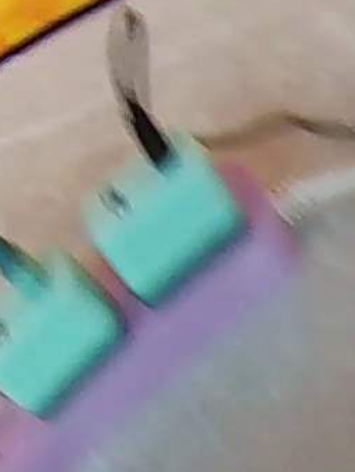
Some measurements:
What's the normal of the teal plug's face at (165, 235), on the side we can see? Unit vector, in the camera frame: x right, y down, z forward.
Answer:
[0.36, 0.55, -0.75]
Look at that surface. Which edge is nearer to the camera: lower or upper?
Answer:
Upper
